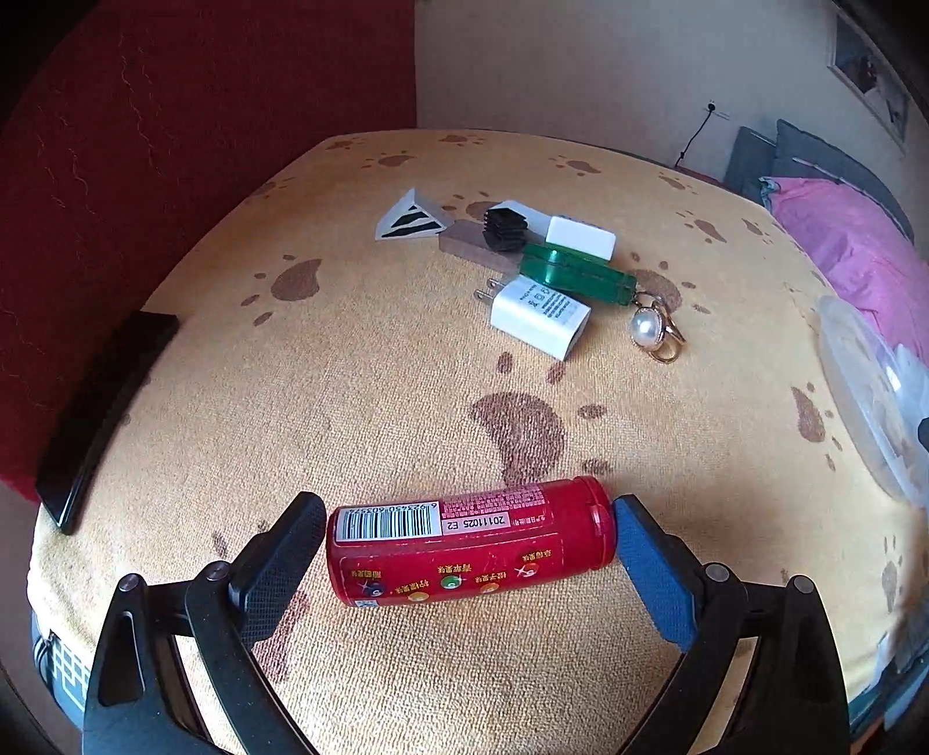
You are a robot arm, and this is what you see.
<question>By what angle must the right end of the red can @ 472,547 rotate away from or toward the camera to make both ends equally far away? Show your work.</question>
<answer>Ends: right 613,514; left 327,563
Axis, left to right (right, down, forward): [0.98, -0.12, 0.13]
Result: turn it 6 deg toward the camera</answer>
